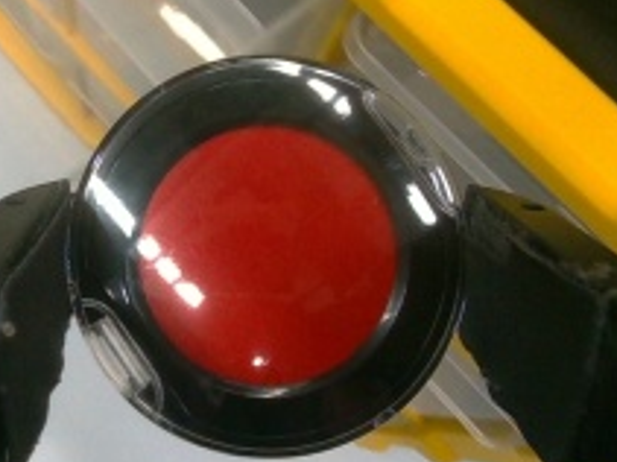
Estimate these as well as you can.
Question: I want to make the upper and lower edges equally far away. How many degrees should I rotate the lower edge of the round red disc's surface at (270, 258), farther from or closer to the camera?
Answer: turn it farther from the camera by 1°

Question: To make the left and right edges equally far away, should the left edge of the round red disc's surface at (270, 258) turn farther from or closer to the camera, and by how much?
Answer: turn it farther from the camera by 6°

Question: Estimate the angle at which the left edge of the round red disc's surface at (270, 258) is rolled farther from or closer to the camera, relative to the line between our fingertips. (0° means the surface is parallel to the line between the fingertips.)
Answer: farther by 1°

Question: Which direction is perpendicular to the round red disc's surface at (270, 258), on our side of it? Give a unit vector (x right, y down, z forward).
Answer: [0.16, -0.05, -0.99]

